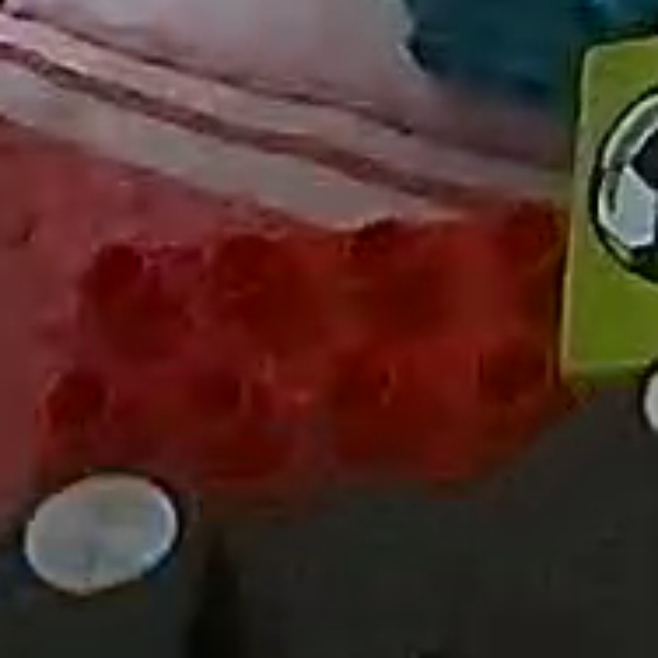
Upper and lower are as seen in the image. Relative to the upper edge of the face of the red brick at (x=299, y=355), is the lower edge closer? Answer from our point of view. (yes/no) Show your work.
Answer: Normal (right, down, forward): x=-0.43, y=-0.56, z=-0.71
Result: Yes.
